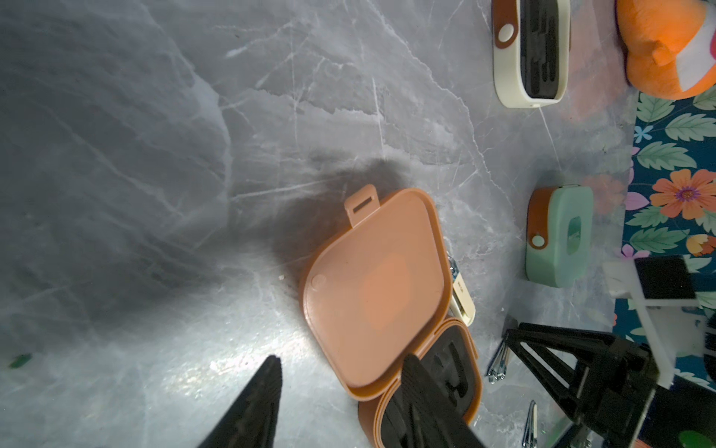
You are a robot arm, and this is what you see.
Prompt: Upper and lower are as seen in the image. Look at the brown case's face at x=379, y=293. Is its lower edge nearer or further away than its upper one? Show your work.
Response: Normal (right, down, forward): (0.60, 0.14, -0.79)
Result: further away

